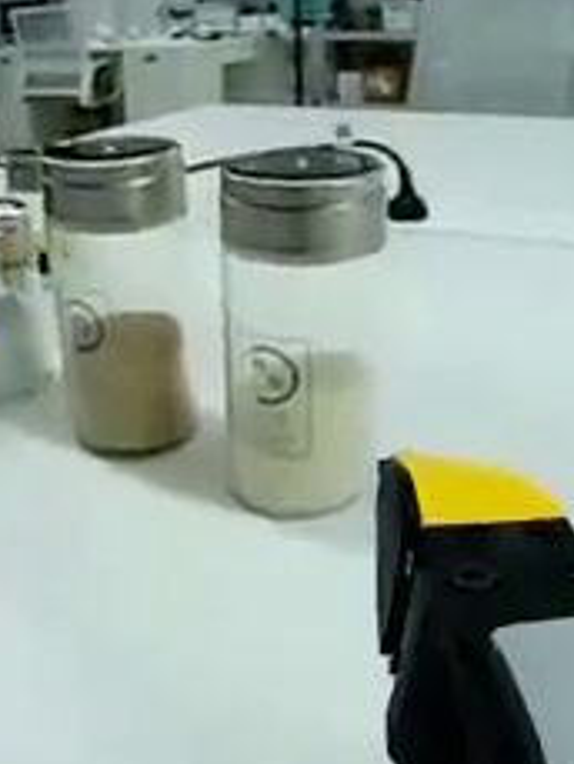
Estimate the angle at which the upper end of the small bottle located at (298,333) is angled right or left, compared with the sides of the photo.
1° right
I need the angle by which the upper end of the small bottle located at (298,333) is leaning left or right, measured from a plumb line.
0°
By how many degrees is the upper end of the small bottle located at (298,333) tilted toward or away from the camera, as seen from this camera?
27° toward
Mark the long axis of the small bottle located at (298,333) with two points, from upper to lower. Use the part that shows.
(299,149) and (292,515)
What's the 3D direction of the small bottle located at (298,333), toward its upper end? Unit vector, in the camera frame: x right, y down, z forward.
(0.01, -0.88, -0.48)
